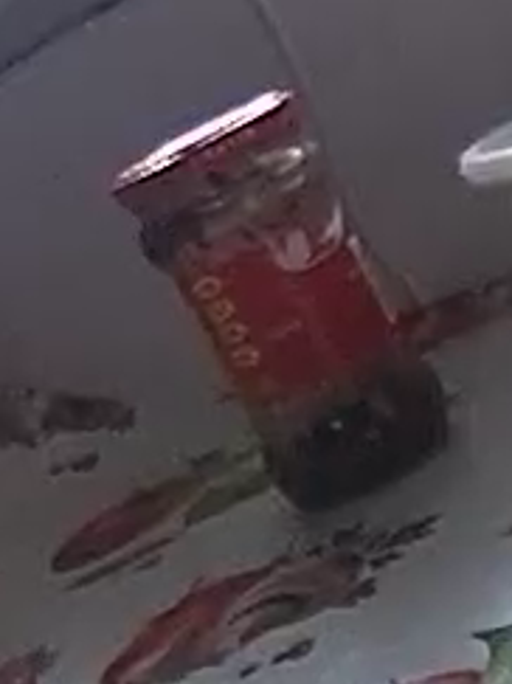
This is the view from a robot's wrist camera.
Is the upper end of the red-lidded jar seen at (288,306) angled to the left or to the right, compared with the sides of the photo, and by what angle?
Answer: to the left by 26 degrees
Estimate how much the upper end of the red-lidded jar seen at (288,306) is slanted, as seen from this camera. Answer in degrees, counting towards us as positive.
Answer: 10
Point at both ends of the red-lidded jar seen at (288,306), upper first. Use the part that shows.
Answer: (199,124) and (378,489)
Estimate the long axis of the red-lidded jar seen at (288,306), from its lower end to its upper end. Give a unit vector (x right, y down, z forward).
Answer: [-0.45, -0.88, -0.18]
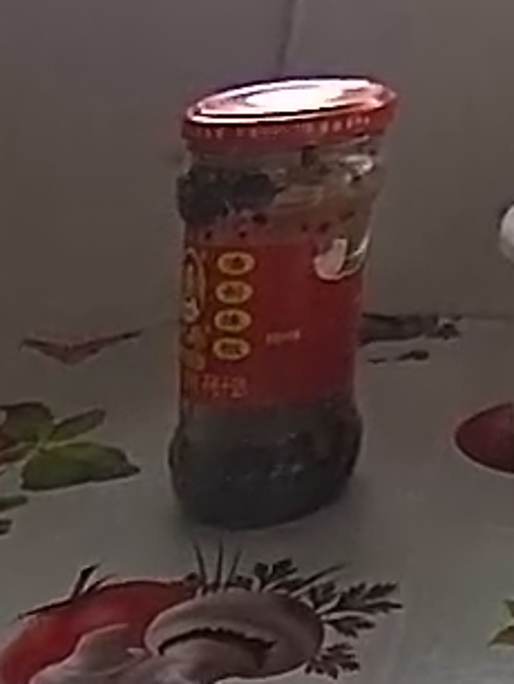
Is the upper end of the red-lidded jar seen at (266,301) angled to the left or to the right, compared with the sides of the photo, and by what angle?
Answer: to the right by 3 degrees
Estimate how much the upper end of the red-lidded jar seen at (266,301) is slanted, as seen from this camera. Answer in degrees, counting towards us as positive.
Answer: 18
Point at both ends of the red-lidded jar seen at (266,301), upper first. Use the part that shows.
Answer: (286,79) and (263,526)
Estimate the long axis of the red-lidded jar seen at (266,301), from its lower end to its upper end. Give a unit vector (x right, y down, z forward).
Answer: [-0.05, -0.94, -0.33]
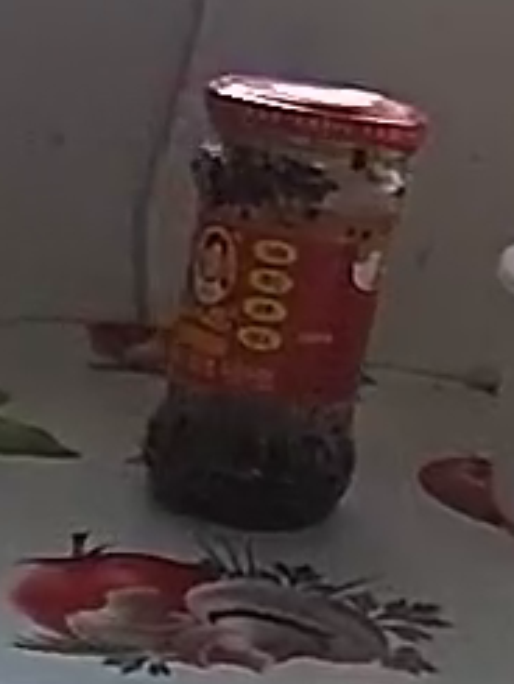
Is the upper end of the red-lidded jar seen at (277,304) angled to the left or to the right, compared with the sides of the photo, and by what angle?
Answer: to the right by 9 degrees
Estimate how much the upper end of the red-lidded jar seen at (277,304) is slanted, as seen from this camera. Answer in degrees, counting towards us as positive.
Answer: 15
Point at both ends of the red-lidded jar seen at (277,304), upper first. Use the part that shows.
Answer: (312,83) and (245,527)
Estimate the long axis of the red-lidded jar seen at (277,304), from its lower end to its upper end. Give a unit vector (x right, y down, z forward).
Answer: [0.13, -0.95, -0.28]
